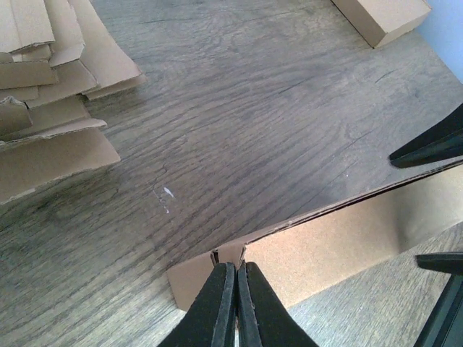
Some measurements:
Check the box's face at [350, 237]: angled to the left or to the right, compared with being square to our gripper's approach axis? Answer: to the right
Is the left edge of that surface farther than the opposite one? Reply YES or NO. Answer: NO
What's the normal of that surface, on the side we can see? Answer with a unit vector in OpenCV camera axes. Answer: (0.35, -0.26, -0.90)
